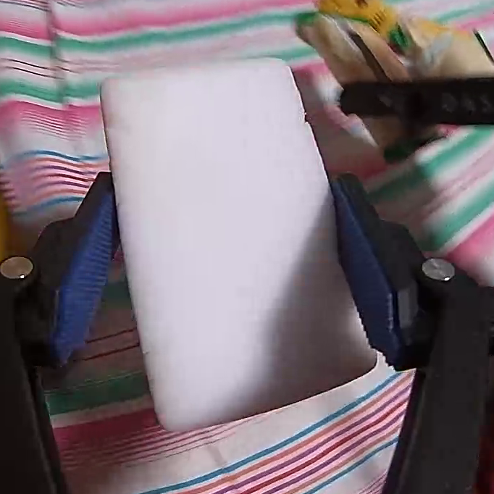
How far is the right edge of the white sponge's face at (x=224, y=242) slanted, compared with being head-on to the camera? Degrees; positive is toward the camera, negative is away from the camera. -6
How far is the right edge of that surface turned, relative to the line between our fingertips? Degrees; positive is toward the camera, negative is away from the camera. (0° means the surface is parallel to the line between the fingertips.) -6
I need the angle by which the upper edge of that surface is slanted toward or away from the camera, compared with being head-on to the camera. Away by 11 deg.
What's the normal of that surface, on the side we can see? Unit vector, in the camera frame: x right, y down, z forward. [0.16, -0.18, -0.97]
